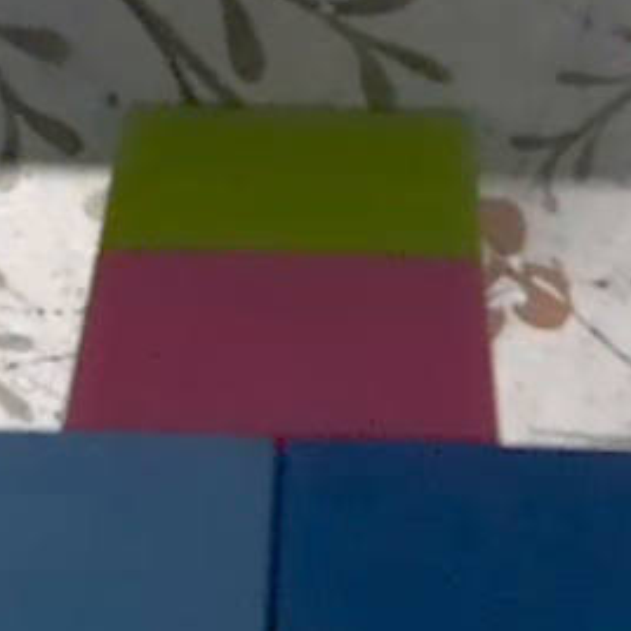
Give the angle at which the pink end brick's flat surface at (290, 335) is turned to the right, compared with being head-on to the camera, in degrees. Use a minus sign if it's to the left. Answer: 1
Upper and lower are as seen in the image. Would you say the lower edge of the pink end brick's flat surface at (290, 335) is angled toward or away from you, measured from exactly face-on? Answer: toward
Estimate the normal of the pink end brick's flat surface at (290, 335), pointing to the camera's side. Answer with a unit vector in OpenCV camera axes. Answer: (0.02, -0.75, -0.66)
